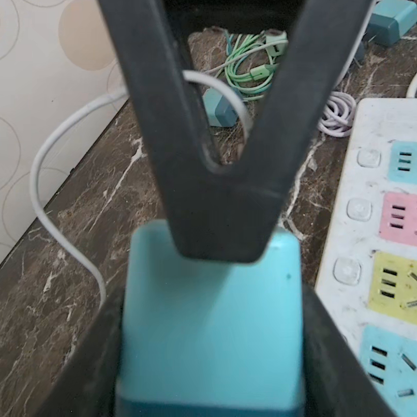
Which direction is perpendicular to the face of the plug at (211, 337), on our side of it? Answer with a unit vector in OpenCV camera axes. [-0.04, 0.01, -1.00]
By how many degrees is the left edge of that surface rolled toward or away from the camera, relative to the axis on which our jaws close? away by 3°
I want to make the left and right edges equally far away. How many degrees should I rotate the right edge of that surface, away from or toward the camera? turn it away from the camera by 2°
